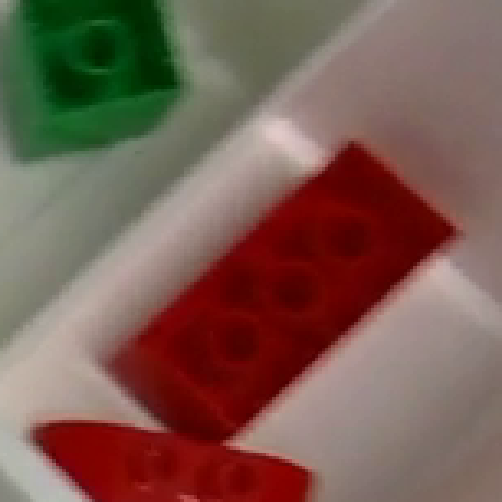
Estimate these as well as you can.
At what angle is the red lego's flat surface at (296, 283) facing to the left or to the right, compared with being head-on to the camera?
To the right by 19 degrees.
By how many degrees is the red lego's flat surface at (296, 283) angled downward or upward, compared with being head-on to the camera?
Upward by 16 degrees.
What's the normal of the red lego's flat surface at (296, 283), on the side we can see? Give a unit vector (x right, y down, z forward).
[0.29, -0.29, -0.91]
